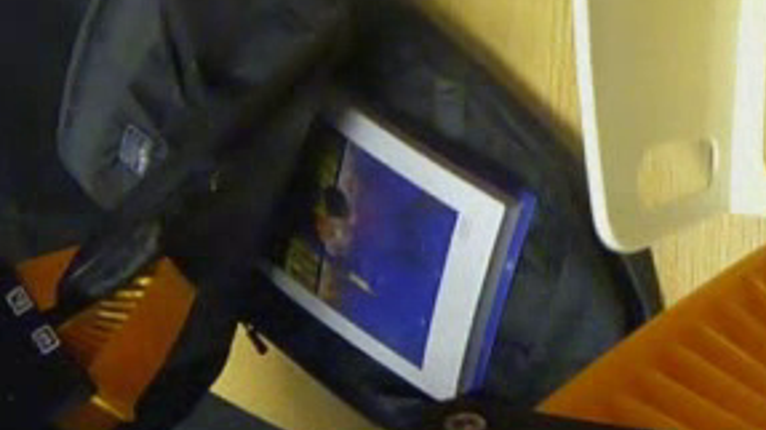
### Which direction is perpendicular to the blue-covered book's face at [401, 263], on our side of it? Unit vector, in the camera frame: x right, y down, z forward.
[-0.66, 0.28, -0.70]

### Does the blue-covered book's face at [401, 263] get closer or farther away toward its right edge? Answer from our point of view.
Closer.

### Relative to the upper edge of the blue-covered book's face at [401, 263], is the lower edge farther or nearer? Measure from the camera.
Farther.

